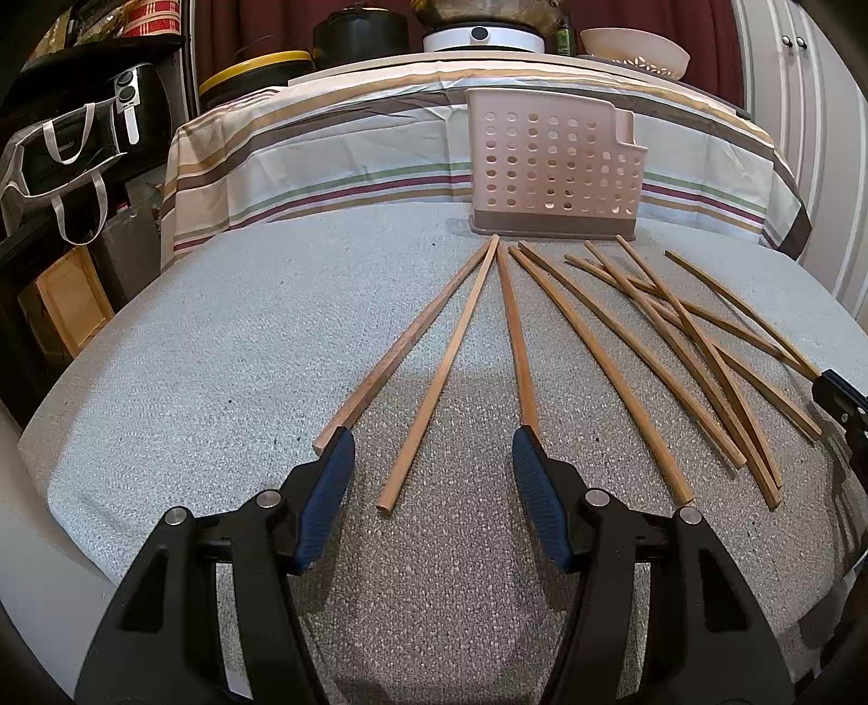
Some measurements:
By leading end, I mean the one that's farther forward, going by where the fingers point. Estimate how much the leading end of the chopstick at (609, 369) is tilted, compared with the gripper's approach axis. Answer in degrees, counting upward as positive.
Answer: 24
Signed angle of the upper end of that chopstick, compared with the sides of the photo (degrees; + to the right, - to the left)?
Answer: -34
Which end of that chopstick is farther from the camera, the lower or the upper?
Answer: the upper end
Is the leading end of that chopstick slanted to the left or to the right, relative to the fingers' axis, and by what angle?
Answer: to the left by 8 degrees
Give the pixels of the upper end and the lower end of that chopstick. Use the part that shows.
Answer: (512, 245) and (688, 502)
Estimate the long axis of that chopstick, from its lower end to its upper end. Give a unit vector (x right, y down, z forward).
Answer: x=-0.14, y=-0.64, z=0.76
